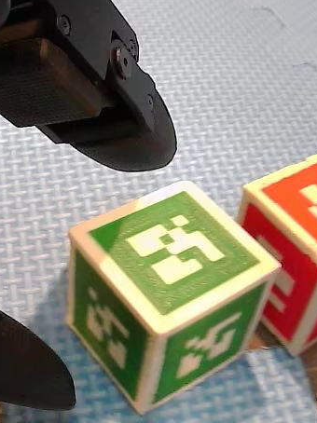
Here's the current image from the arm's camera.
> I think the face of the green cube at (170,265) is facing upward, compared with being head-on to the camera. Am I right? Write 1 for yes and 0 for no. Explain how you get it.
Normal (right, down, forward): [0.13, -0.71, -0.69]
Result: 1
